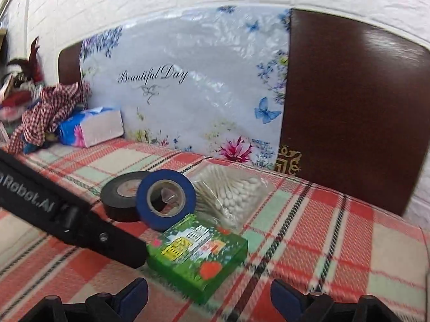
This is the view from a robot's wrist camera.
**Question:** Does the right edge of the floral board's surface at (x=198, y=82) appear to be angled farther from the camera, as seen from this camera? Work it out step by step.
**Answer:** Normal (right, down, forward): (-0.49, 0.29, -0.82)
Result: no

